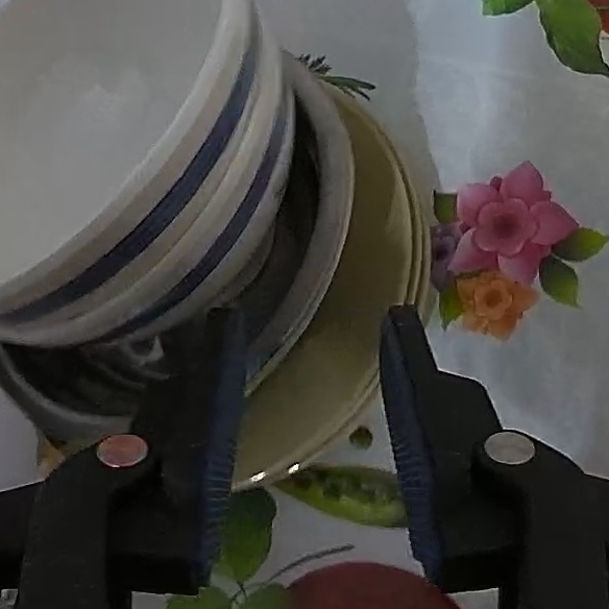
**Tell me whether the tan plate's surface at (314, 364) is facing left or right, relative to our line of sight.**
left

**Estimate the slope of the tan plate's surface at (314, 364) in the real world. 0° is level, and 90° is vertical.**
10 degrees

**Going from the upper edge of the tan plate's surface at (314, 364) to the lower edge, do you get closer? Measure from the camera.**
yes

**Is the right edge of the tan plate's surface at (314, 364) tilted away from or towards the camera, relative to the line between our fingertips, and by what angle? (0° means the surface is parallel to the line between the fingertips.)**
14 degrees towards

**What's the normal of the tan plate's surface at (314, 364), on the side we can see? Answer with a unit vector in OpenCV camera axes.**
[-0.24, -0.24, -0.94]

